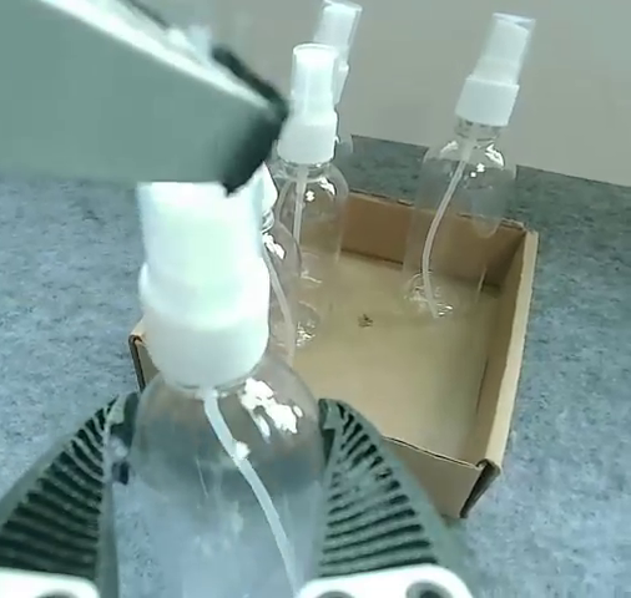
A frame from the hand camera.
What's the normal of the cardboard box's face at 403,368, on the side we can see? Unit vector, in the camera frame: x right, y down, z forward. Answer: x=0.05, y=-0.74, z=-0.67
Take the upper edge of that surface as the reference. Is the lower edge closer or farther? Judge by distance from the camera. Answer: Closer.
